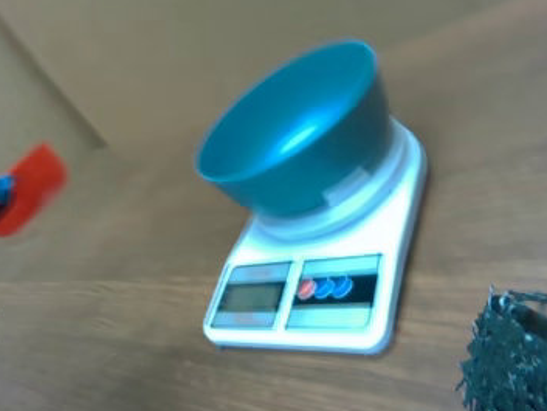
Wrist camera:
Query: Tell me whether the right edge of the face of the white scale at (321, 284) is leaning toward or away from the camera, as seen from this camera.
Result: toward the camera
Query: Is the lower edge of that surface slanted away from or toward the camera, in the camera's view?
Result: toward the camera
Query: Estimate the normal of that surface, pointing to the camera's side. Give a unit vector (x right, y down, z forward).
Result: [-0.57, -0.61, -0.56]
